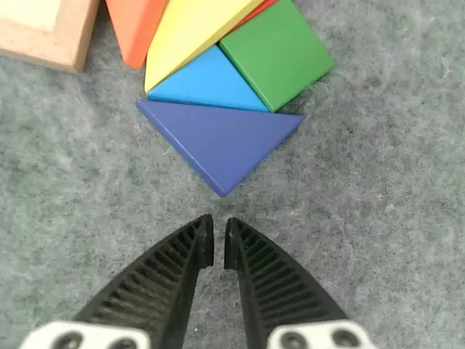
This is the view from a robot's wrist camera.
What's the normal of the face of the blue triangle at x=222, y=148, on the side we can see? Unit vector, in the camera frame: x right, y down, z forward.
[0.21, -0.12, -0.97]

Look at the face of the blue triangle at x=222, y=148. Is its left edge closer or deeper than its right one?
closer

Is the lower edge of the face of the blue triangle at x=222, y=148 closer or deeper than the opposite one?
closer

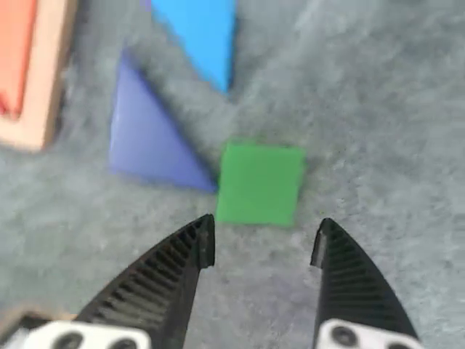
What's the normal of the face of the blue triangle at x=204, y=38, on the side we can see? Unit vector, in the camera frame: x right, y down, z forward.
[0.07, 0.27, -0.96]

